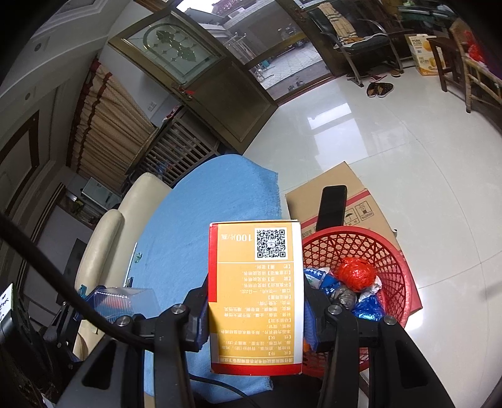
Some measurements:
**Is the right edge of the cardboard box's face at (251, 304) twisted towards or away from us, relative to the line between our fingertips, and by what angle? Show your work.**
Normal (right, down, forward): (-0.07, -0.32, -0.94)
Line between the fingertips: (1.00, 0.00, -0.01)
Result: towards us by 3 deg

